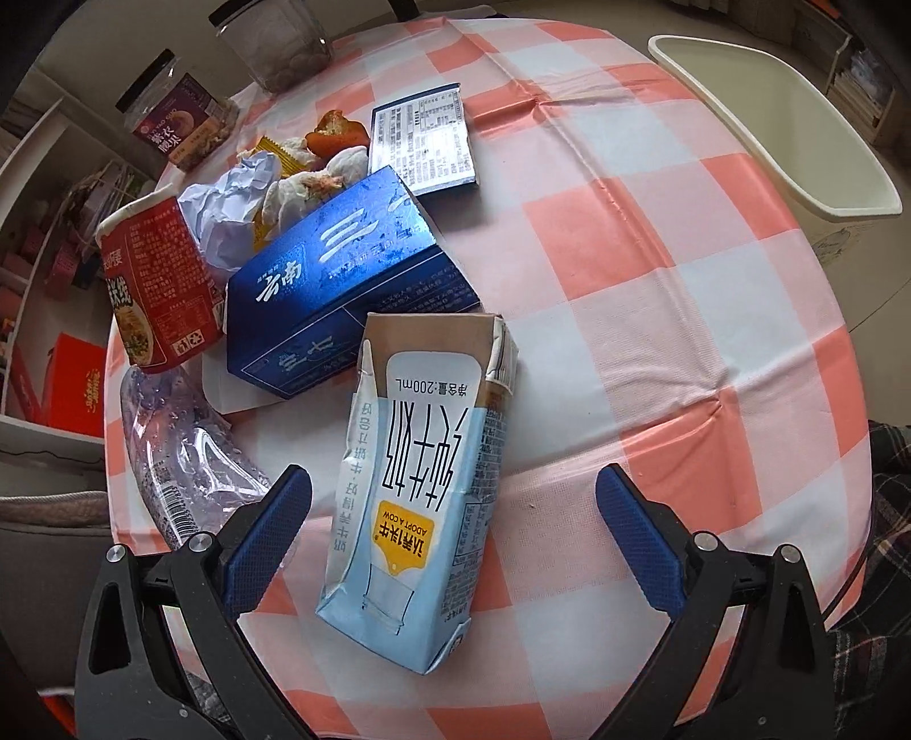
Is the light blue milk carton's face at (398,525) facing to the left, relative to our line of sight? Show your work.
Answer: Normal (right, down, forward): [-0.44, -0.26, -0.86]
Result: Yes.
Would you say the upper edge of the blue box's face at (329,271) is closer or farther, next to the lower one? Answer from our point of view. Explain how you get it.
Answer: Normal (right, down, forward): [-0.29, -0.23, -0.93]
Result: Farther.
